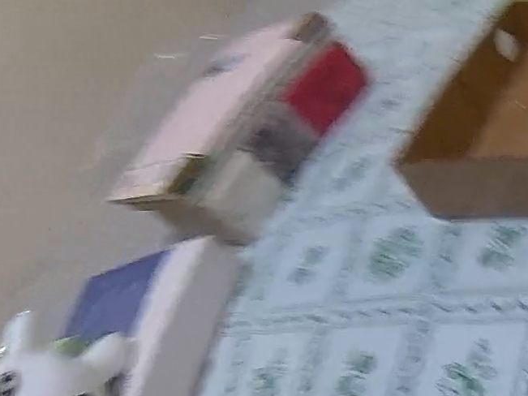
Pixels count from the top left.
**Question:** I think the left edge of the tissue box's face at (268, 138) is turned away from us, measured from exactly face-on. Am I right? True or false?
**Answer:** False.

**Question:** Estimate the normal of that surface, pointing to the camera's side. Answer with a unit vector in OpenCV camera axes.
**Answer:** (0.48, -0.05, -0.88)

